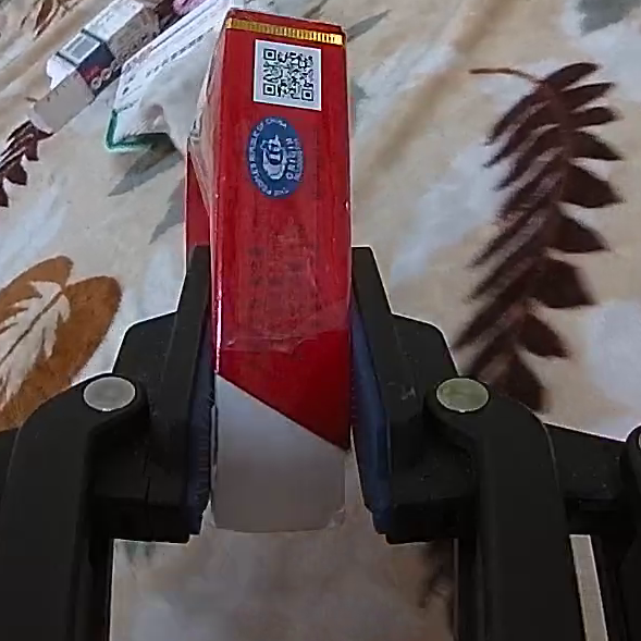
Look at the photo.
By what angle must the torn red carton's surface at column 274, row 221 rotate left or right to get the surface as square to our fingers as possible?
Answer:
Turn it 14 deg left.
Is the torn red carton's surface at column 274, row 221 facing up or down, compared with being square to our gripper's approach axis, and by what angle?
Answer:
37 deg up.
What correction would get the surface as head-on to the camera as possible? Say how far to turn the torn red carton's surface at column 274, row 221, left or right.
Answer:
Turn it 12 deg left.
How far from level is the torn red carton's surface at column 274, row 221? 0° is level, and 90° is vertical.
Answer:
48 deg.
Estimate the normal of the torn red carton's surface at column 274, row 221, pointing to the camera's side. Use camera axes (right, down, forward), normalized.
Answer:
x=0.27, y=-0.03, z=-0.96
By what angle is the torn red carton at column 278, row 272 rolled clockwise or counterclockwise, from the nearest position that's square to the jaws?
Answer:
1 deg counterclockwise.
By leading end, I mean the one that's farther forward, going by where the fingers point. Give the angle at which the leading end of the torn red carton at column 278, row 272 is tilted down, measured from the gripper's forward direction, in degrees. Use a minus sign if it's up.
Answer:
-56
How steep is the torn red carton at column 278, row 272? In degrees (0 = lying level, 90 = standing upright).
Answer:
28 deg.
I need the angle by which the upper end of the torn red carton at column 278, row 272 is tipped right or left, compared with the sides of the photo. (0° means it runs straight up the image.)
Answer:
1 deg left.
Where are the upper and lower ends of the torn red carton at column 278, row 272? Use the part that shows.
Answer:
column 273, row 10 and column 282, row 530
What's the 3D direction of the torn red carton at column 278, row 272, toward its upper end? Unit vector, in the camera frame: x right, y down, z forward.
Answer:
x=-0.03, y=-1.00, z=-0.01
